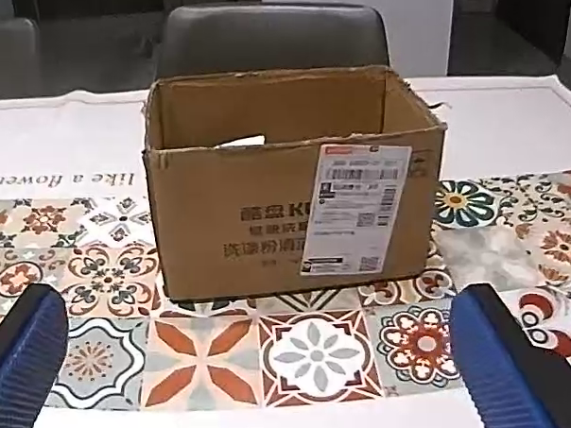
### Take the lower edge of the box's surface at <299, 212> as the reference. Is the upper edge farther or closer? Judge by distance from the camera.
Closer

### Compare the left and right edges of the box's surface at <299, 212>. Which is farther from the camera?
The right edge

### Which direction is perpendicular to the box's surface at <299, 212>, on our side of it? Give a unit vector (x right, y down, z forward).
x=0.15, y=0.57, z=-0.81

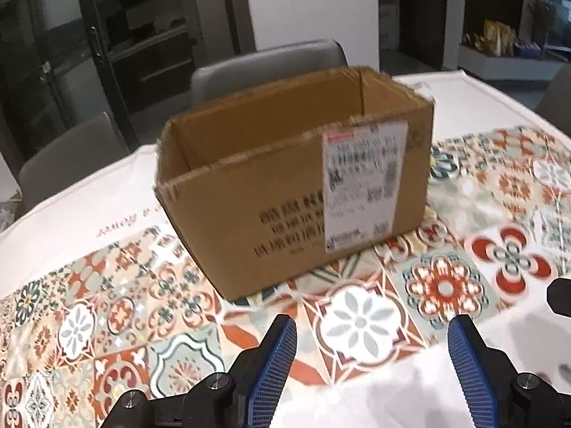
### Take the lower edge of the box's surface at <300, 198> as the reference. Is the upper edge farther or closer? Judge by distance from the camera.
Closer

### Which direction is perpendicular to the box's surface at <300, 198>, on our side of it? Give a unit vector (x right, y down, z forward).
x=0.26, y=0.60, z=-0.76

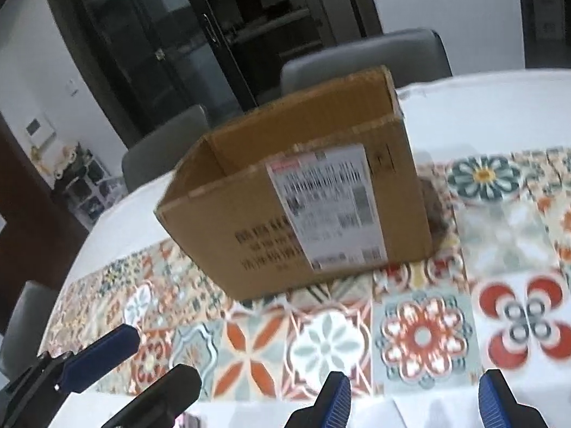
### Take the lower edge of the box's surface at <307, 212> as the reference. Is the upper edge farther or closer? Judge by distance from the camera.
Closer

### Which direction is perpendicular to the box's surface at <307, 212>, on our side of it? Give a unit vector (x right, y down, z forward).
x=-0.13, y=0.65, z=-0.74

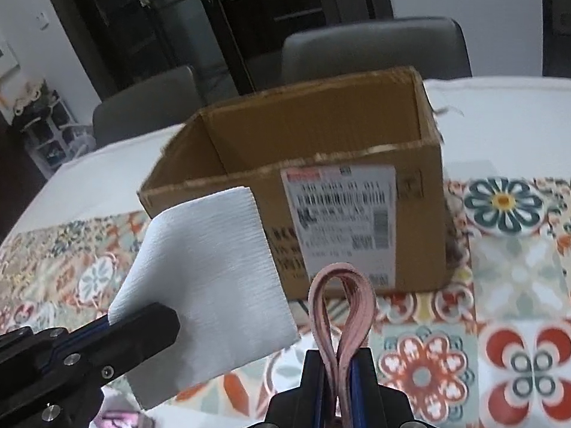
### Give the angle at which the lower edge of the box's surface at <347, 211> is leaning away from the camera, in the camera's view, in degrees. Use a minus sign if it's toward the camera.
42

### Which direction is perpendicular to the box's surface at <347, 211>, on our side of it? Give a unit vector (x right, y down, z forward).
x=-0.17, y=0.68, z=-0.72

